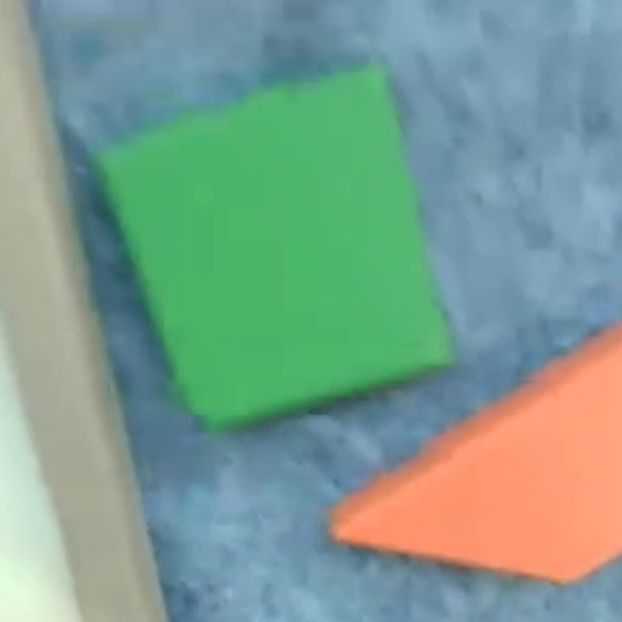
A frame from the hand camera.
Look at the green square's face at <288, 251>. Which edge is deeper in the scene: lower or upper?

the lower edge

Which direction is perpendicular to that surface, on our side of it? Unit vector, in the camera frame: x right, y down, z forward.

x=-0.04, y=0.24, z=-0.97

